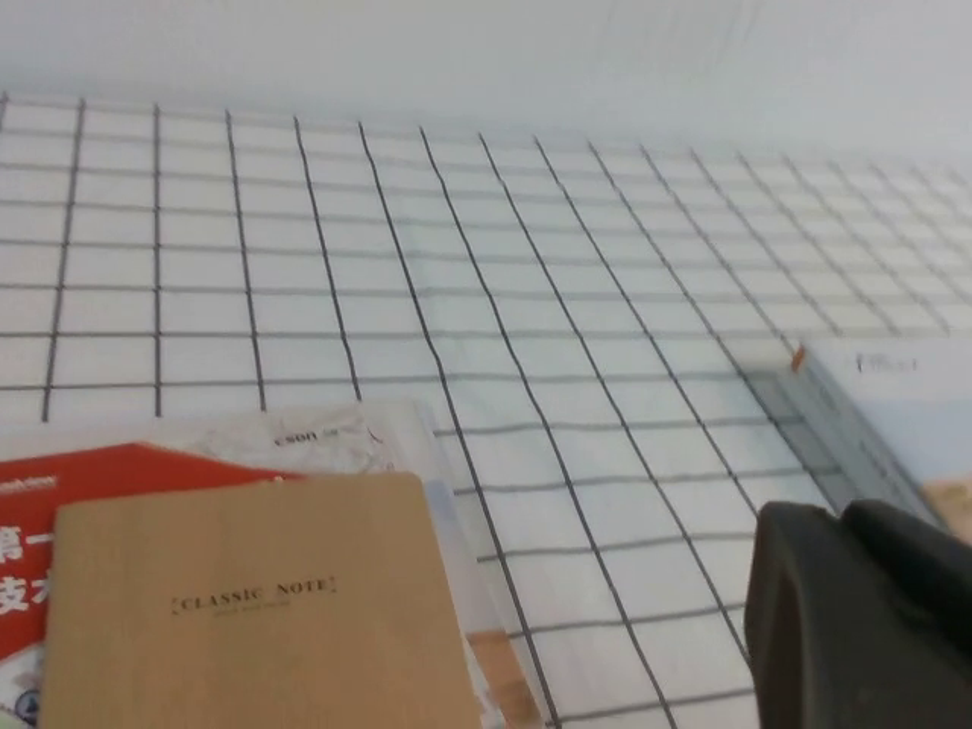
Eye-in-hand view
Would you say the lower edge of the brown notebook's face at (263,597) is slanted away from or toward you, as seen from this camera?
Toward

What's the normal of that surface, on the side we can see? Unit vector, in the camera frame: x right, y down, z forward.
[0.15, -0.74, -0.65]

